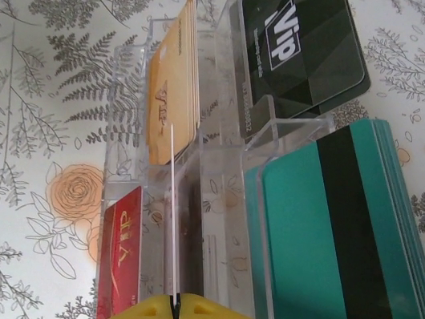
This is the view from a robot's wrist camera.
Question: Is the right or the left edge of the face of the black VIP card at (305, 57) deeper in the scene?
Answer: Left.

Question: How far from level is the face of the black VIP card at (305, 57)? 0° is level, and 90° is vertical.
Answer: 54 degrees.

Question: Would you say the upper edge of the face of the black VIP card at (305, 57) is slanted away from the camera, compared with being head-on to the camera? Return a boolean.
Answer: True

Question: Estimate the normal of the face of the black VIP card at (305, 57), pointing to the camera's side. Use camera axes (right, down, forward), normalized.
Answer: (-0.70, -0.28, -0.65)

